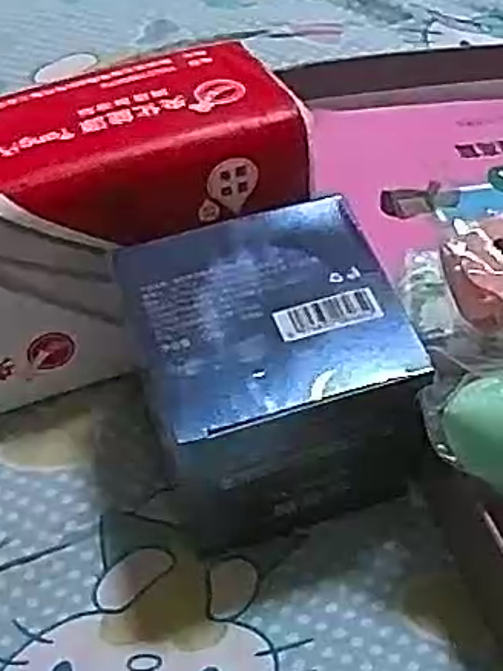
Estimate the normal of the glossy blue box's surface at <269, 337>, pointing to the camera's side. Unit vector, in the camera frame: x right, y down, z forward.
x=-0.02, y=-0.62, z=-0.79
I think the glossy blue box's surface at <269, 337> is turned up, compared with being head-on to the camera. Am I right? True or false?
True.
